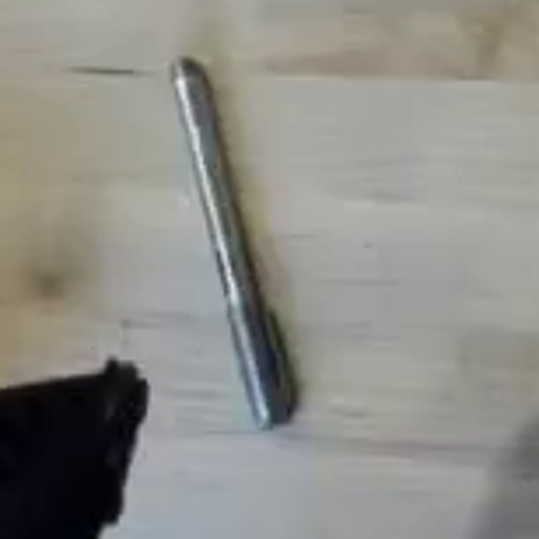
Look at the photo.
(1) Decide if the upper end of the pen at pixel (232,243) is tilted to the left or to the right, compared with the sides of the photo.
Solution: To the left.
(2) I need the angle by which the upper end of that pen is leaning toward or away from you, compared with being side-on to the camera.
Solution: 19 deg away from me.
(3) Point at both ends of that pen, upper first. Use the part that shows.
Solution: (183,57) and (279,426)
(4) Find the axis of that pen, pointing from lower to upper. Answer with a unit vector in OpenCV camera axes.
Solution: (-0.25, -0.92, 0.29)
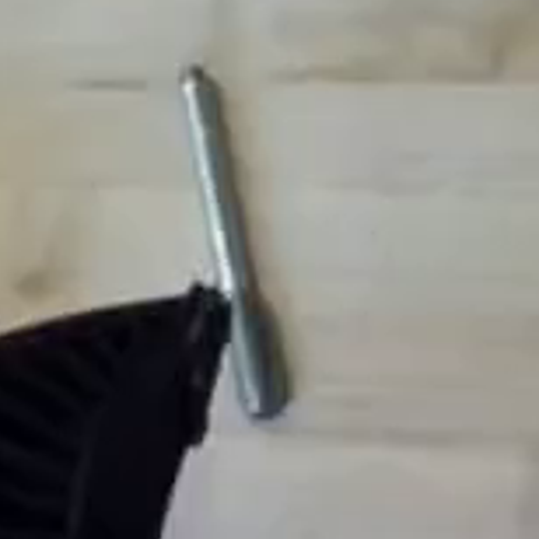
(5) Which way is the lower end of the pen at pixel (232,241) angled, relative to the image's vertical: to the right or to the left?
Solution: To the right.
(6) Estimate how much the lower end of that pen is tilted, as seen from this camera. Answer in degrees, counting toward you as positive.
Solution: 31
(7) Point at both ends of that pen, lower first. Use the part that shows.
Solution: (271,418) and (192,64)
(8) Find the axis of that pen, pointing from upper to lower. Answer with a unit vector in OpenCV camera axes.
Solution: (0.20, 0.85, -0.48)
